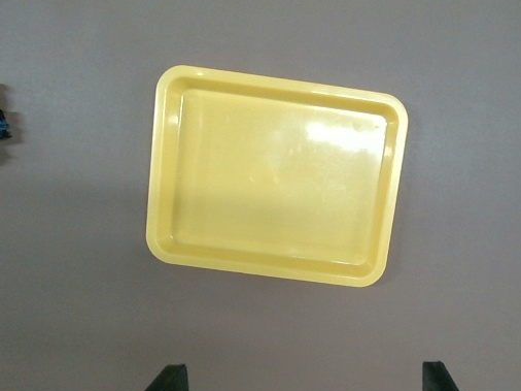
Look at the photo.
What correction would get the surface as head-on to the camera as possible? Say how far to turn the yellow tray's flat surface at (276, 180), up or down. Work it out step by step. Normal (right, down, forward): [-0.17, 0.08, -0.98]
Result: Turn it 2° up
